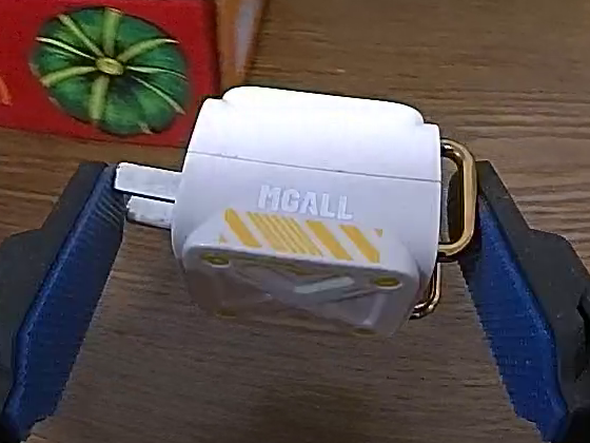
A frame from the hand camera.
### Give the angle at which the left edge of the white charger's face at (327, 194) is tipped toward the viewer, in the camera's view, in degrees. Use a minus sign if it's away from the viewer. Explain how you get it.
Normal (right, down, forward): (0.01, -0.38, -0.92)
Result: 3

